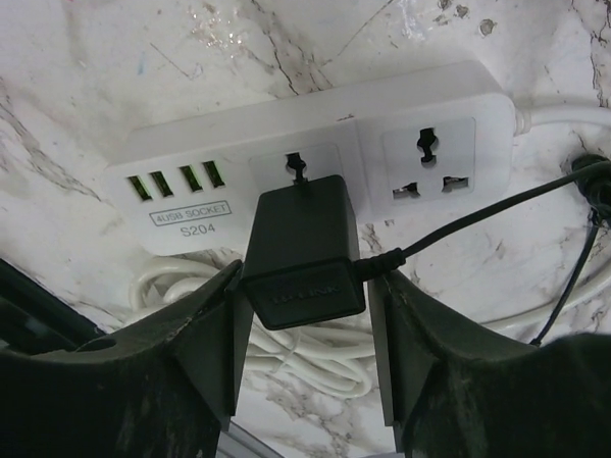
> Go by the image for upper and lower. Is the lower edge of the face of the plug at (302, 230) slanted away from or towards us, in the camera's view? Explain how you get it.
Normal (right, down, forward): x=-0.28, y=-0.77, z=-0.58
Result: Towards us.
